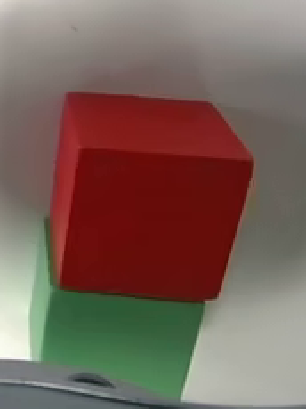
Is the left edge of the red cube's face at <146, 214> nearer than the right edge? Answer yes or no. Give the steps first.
Normal (right, down, forward): x=0.18, y=0.46, z=-0.87
Result: Yes.
